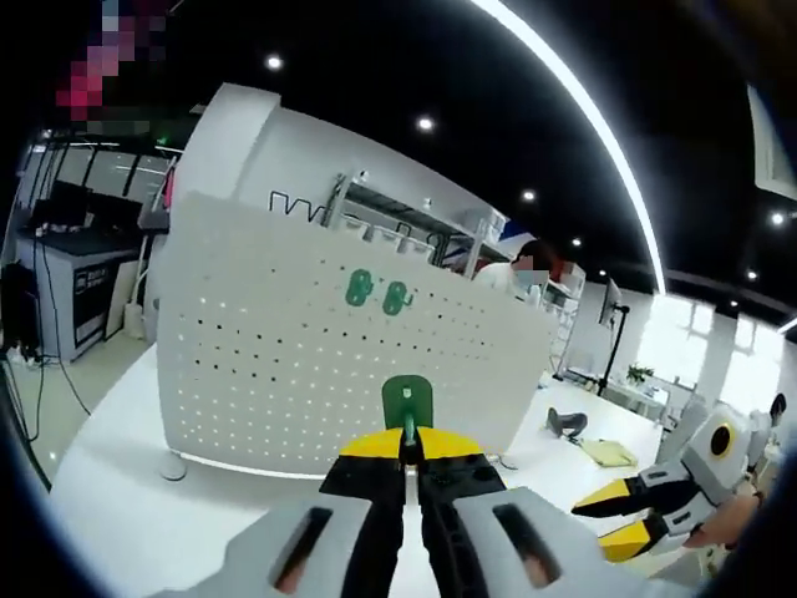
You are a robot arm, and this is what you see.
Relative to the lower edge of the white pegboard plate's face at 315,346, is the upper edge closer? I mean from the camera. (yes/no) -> yes
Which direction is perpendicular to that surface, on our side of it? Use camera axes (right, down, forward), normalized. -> (0.41, 0.19, -0.89)
